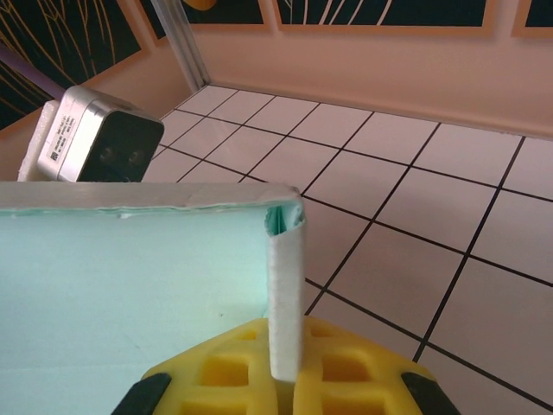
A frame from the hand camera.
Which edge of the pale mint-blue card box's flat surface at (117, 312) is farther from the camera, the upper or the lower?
Lower
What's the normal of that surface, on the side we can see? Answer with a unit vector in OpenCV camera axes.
(-0.03, 0.33, -0.94)
